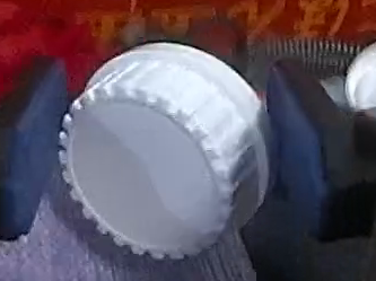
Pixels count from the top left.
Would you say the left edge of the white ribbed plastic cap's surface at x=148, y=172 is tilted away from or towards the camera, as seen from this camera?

away from the camera

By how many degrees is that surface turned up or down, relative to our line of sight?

down by 27°

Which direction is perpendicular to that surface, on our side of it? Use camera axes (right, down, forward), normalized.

x=-0.32, y=0.40, z=-0.86

